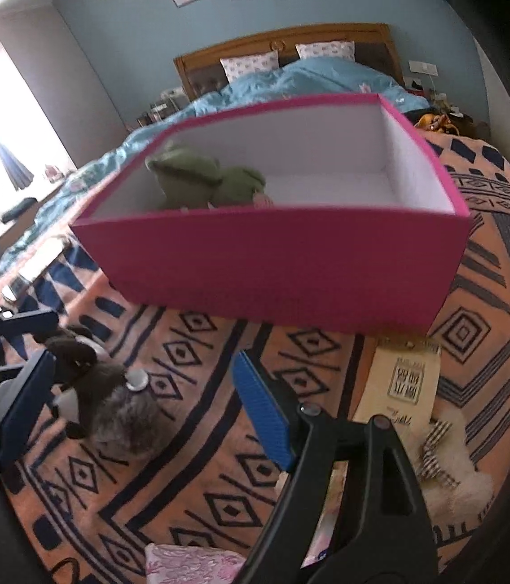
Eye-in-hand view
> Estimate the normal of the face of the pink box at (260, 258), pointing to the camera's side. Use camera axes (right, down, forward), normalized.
(-0.26, 0.77, -0.59)
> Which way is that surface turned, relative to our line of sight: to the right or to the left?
Left.
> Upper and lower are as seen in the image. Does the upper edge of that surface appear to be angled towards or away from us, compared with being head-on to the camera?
Towards.
